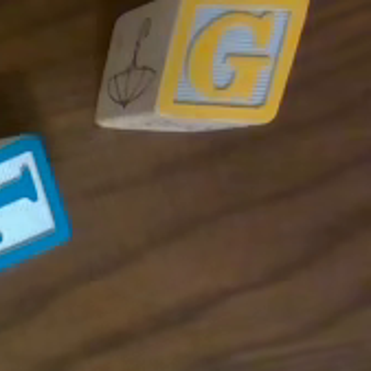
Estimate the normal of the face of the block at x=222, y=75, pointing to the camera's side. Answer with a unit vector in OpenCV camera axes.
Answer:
(0.54, 0.04, -0.84)
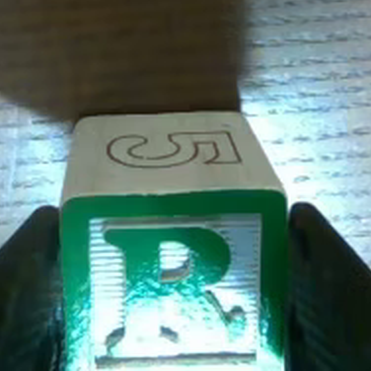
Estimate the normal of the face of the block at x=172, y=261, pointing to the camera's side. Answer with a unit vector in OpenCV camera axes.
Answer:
(0.06, 0.33, -0.94)
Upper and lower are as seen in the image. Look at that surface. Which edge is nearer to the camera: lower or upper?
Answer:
the upper edge
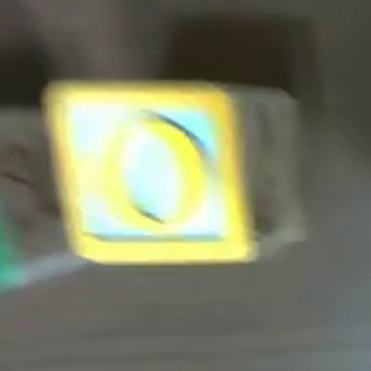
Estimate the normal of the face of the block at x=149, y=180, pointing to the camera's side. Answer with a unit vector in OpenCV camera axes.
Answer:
(-0.42, 0.13, -0.90)
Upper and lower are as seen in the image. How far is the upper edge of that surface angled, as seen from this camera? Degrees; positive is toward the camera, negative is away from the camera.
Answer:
8
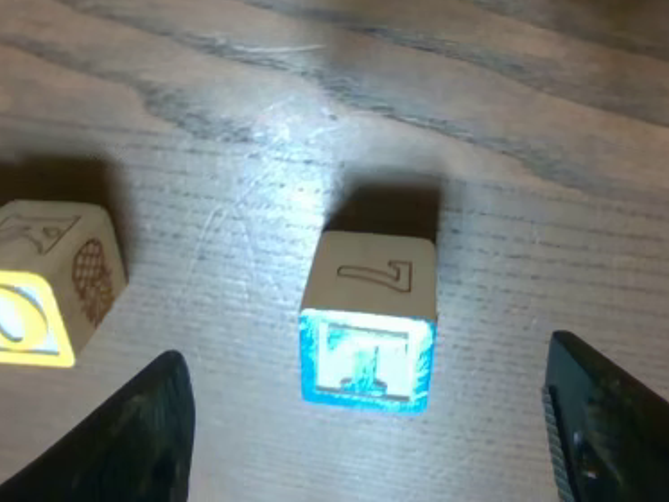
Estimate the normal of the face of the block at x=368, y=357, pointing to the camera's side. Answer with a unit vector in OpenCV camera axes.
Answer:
(-0.13, 0.54, -0.83)
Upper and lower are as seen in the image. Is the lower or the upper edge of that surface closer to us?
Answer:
the upper edge
